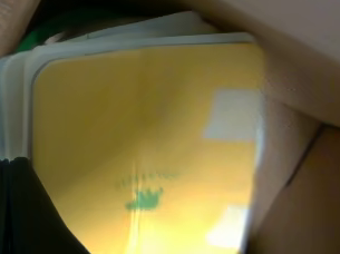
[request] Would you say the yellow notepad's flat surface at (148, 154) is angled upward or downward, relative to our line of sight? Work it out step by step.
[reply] Normal (right, down, forward): (0.51, 0.24, -0.83)
Result: downward
